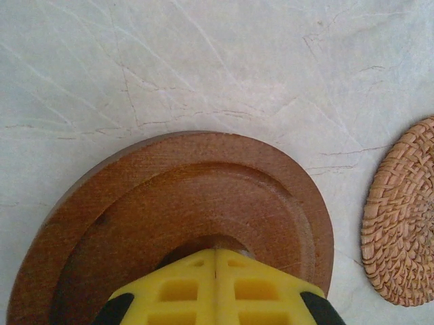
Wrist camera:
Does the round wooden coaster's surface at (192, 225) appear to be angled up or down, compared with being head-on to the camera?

Down.

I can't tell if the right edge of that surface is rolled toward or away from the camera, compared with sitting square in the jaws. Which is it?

Away from the camera.

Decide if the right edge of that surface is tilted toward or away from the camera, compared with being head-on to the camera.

Away from the camera.

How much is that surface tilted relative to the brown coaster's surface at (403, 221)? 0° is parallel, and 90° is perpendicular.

3 deg.

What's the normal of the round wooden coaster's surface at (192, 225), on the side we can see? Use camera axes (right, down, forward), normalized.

(0.35, 0.17, -0.92)

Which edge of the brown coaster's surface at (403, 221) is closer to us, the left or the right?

The left edge.

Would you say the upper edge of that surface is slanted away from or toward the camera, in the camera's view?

Toward the camera.

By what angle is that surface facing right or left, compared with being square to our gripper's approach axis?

Right by 24 deg.

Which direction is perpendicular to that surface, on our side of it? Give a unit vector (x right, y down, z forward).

(0.40, 0.15, -0.90)

